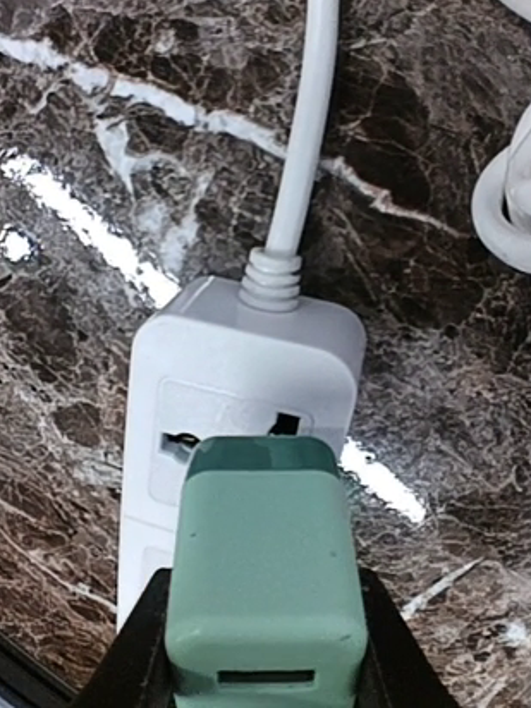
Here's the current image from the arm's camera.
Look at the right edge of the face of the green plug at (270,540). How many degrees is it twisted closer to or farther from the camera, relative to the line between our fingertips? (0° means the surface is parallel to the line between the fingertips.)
Farther by 2 degrees
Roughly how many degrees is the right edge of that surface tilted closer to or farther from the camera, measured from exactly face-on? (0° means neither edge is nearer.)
Farther by 3 degrees
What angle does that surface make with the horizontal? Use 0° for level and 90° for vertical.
83 degrees
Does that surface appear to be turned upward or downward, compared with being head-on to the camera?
Up
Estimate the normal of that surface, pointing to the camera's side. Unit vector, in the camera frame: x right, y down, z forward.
[0.03, -0.88, -0.48]
